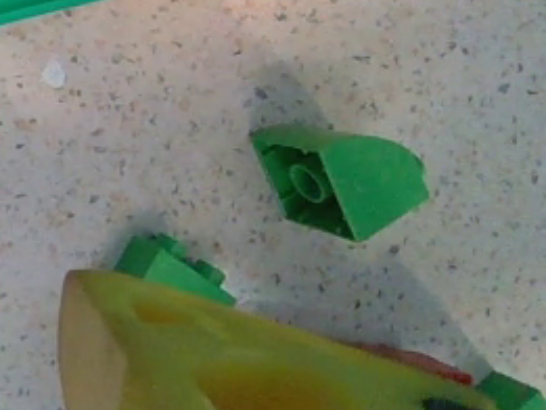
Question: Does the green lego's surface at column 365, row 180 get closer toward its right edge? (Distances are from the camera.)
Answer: no

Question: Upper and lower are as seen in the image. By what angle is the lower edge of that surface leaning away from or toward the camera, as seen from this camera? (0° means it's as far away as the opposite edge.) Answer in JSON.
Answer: {"direction": "away", "degrees": 10}

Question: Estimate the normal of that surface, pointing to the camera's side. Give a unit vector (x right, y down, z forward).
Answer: [0.60, 0.16, -0.79]

